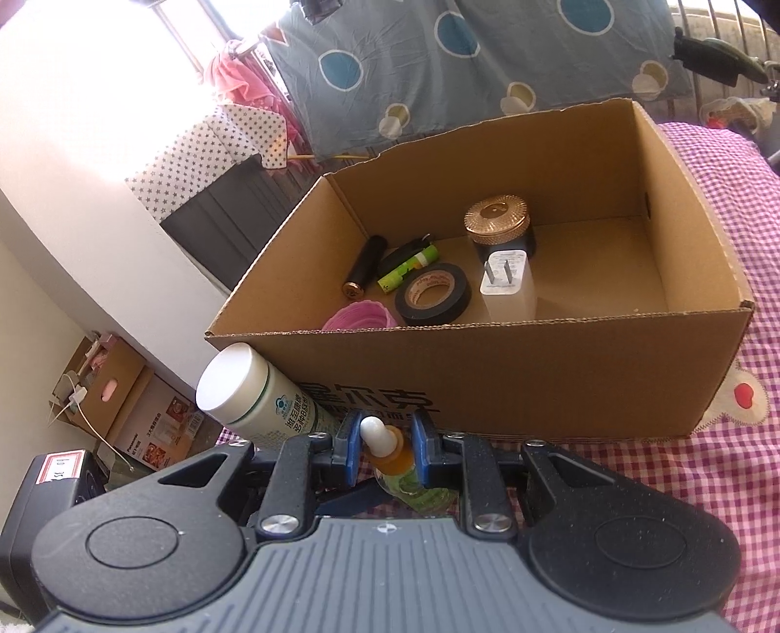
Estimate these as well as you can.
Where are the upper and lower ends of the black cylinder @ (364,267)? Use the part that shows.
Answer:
(380,235) and (348,299)
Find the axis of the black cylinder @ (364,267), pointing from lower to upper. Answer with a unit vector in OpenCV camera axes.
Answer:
[0.31, -0.78, 0.53]
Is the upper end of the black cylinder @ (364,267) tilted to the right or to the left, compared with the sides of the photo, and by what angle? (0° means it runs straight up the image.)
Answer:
27 degrees to the right
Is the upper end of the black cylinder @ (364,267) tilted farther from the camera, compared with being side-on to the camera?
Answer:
Yes
